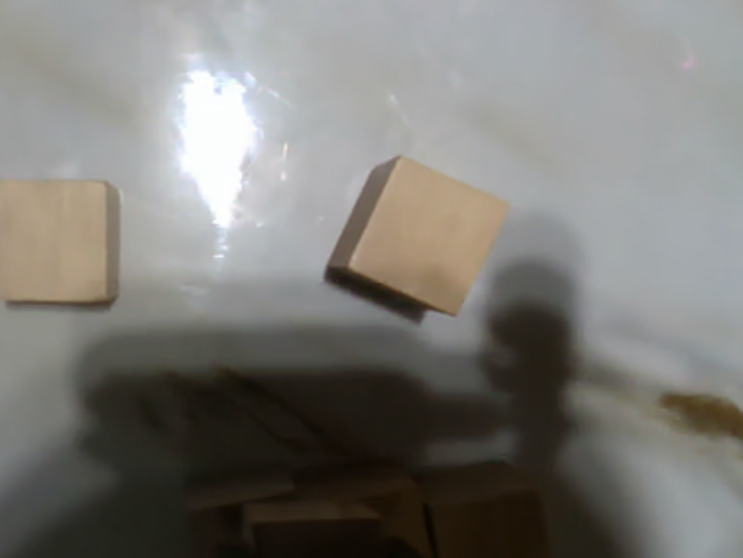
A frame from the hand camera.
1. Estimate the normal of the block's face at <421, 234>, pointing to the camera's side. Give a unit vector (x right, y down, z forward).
[0.19, 0.05, -0.98]
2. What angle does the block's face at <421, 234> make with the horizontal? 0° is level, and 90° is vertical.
2°.
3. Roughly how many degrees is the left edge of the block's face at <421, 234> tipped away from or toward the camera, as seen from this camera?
Toward the camera by 14°.
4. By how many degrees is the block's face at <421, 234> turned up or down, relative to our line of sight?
0°.
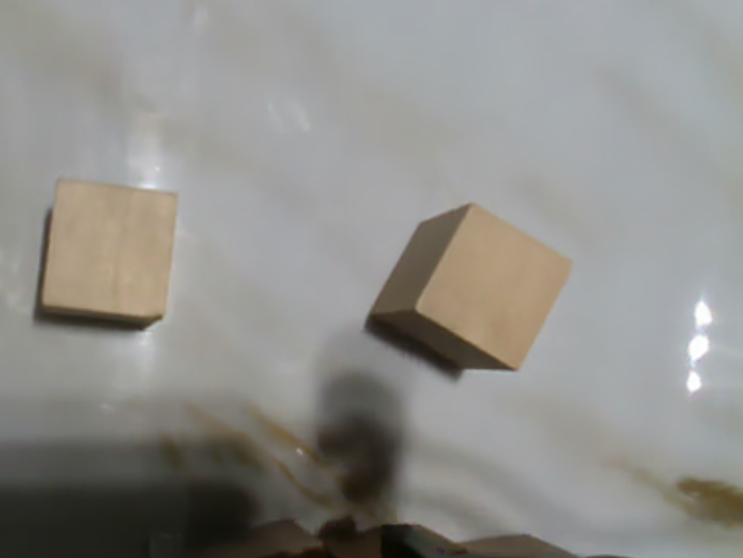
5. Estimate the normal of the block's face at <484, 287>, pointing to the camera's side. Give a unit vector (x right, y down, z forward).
[0.33, -0.07, -0.94]
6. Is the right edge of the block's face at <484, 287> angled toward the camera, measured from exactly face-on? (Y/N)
N
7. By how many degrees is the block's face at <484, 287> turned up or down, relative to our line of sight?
Up by 4°.
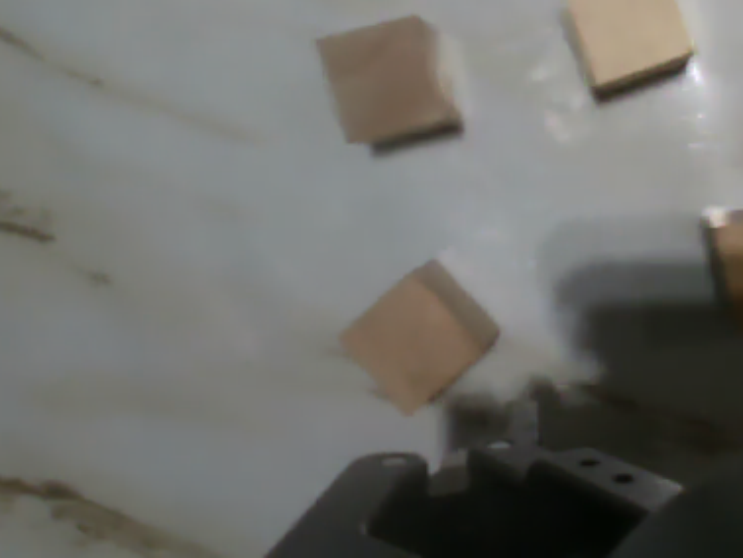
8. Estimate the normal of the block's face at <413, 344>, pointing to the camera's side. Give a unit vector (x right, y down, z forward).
[-0.33, 0.19, -0.92]
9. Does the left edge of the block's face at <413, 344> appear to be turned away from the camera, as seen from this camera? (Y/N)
Y
